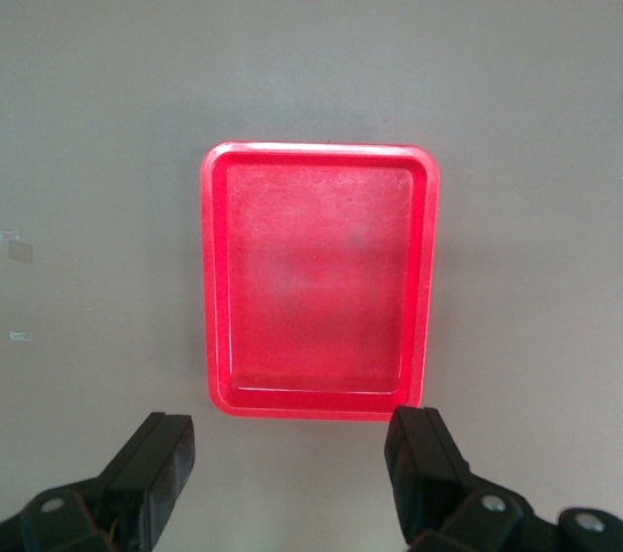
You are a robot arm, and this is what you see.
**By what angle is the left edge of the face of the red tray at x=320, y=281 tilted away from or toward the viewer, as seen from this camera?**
2° away

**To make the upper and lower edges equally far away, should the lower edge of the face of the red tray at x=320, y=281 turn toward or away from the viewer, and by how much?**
turn it 14° toward the viewer

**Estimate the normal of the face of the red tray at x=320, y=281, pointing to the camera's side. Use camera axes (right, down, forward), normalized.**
[-0.05, 0.22, -0.97]

